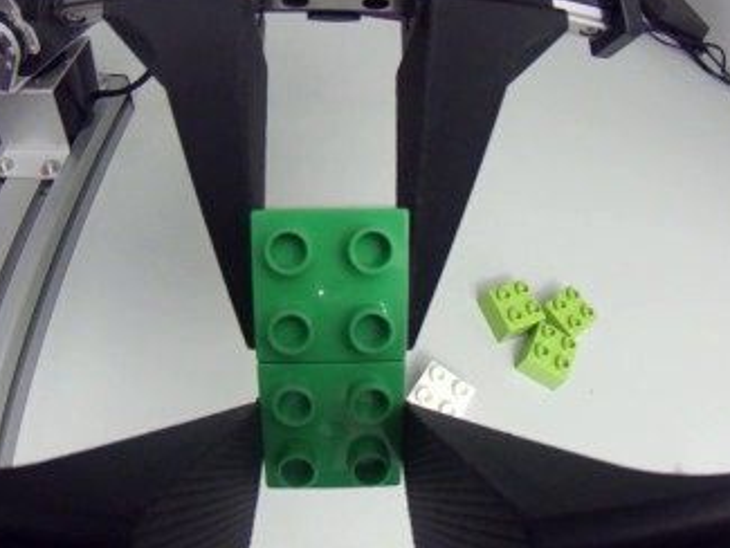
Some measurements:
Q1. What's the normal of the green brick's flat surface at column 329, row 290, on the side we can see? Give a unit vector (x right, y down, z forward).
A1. (0.09, 0.14, -0.99)

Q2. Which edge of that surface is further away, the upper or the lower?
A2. lower

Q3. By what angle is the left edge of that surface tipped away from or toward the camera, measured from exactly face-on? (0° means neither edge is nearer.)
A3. 1° toward

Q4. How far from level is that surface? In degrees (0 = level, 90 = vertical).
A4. 41°

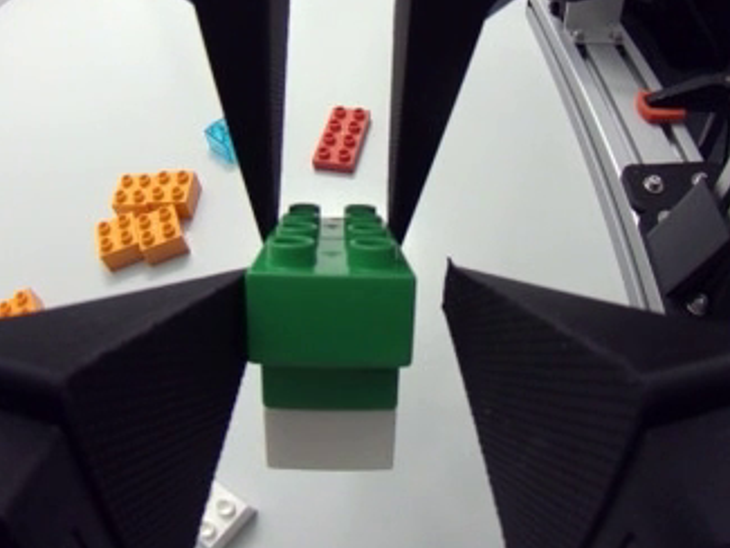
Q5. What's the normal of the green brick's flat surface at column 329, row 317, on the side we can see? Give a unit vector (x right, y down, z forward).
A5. (0.02, 0.29, -0.96)

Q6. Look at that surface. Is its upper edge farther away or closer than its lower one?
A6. closer

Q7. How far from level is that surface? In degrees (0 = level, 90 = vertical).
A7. 49°

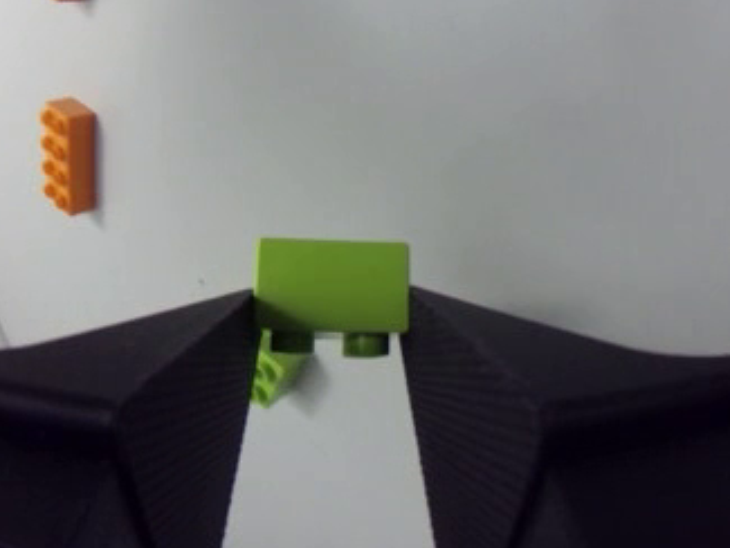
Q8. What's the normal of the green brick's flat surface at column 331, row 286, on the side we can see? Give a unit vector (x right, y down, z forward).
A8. (0.06, -0.06, -1.00)

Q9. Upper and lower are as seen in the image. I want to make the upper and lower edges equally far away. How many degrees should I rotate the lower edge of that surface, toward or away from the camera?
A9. turn it 2° away from the camera

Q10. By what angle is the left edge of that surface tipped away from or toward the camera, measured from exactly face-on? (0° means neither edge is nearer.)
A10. 0°

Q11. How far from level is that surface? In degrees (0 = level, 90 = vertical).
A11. 45°

